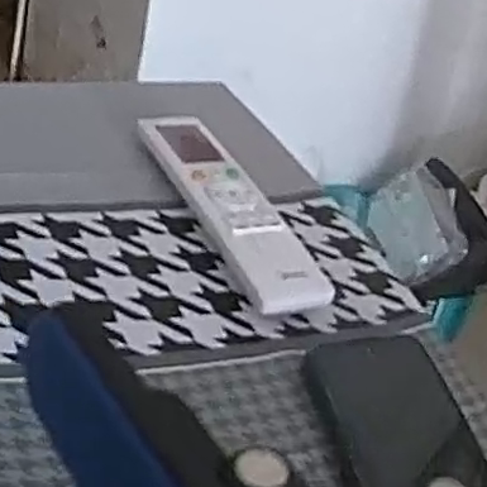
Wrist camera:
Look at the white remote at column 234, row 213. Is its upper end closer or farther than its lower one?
farther

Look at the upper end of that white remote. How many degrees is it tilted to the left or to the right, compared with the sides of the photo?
left by 36 degrees

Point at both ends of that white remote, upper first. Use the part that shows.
column 153, row 106 and column 309, row 324

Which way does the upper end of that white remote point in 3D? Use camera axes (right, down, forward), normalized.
[-0.45, -0.59, 0.67]

